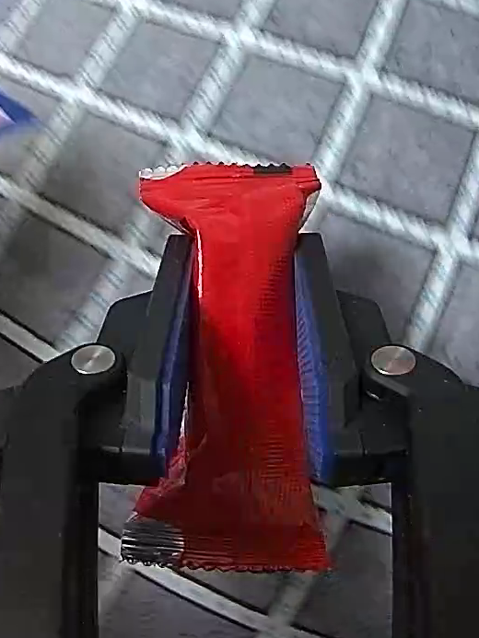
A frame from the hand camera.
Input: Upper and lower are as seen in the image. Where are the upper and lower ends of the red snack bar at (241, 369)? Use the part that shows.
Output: (242, 164) and (239, 570)
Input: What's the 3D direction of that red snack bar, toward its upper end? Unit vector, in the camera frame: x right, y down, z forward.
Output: [0.01, -0.99, 0.15]
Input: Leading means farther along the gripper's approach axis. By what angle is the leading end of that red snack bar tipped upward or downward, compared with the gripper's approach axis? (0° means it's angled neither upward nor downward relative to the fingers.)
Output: Up by 45°.
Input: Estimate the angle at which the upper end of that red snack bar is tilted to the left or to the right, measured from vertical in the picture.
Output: 0°.
